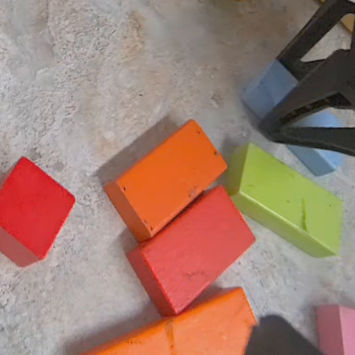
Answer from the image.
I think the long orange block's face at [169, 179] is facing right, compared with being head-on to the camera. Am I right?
yes

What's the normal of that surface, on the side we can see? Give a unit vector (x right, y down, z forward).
x=0.48, y=-0.24, z=-0.84

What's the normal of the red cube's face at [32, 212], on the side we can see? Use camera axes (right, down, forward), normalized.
x=0.48, y=-0.21, z=-0.85

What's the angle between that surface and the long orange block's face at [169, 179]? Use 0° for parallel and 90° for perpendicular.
2°

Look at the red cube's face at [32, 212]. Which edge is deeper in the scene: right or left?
the right edge

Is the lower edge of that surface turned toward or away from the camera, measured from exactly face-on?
toward the camera

